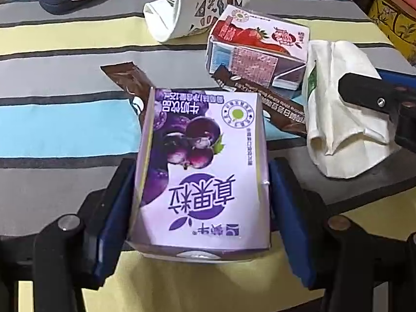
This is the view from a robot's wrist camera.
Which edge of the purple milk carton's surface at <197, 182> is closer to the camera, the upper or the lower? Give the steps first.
Normal (right, down, forward): (0.09, -0.44, -0.89)
Result: The lower edge
